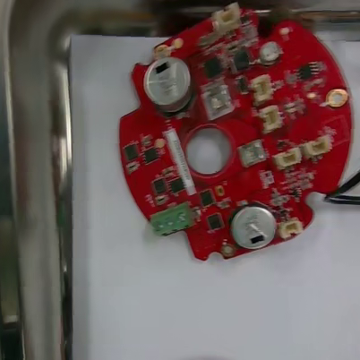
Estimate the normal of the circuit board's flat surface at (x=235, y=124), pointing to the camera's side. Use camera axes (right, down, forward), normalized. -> (-0.12, -0.01, -0.99)
